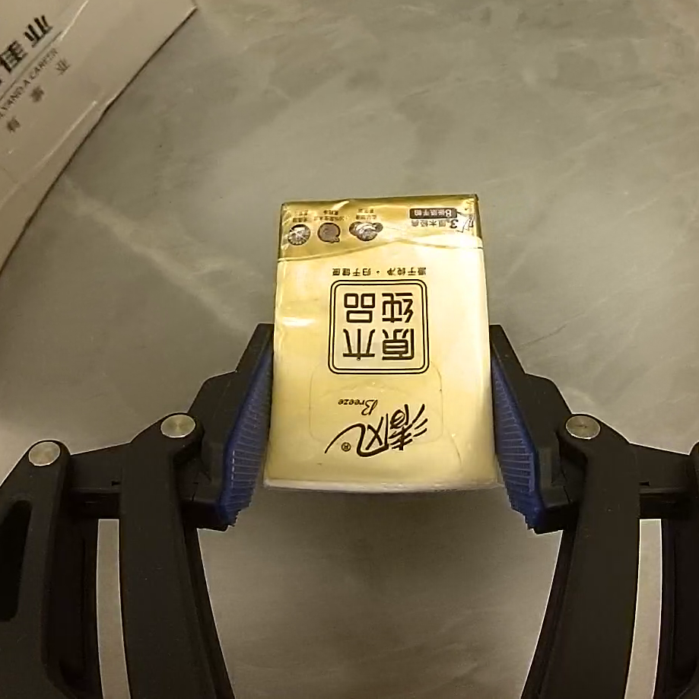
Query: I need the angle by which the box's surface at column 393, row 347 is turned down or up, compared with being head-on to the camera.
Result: 8° up
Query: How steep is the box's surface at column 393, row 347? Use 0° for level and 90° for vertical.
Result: 8°
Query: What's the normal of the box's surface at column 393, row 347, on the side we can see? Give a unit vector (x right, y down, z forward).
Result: [-0.11, -0.13, -0.98]
